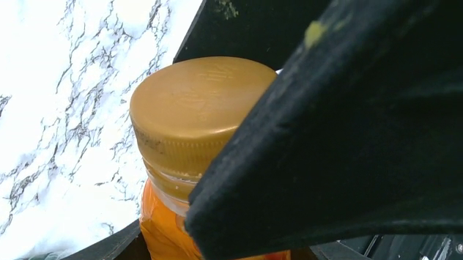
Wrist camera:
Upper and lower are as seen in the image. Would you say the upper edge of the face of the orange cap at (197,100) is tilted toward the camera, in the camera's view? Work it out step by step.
Normal (right, down, forward): [-0.03, -0.79, -0.62]
Result: no

